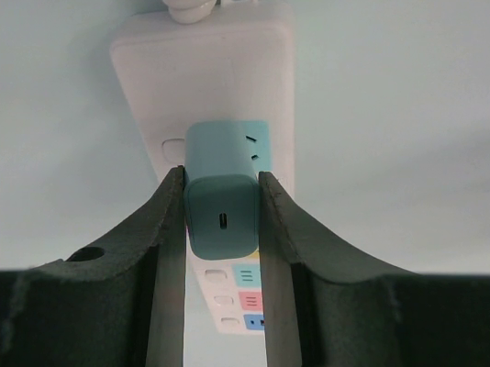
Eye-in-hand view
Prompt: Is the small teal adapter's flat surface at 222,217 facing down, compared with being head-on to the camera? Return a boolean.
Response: true

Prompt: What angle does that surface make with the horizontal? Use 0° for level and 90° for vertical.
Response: 6 degrees

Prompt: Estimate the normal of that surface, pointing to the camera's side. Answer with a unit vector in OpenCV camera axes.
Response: [0.07, 0.47, -0.88]

